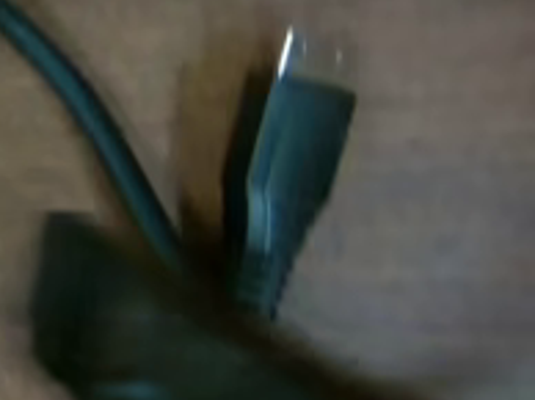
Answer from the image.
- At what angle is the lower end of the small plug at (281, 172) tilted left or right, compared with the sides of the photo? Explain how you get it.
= Ends: lower (240, 307); upper (322, 38)
Result: 17 degrees left
